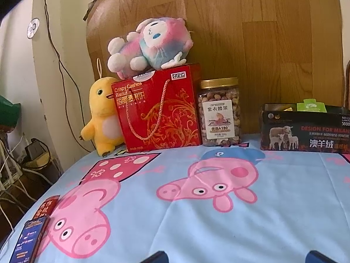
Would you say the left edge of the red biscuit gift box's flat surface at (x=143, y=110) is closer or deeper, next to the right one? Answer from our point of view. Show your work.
Normal (right, down, forward): [-0.29, 0.33, -0.90]
Result: Deeper.

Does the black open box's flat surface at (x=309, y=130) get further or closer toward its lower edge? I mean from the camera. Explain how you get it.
Normal (right, down, forward): [-0.43, 0.27, -0.86]
Result: Further.

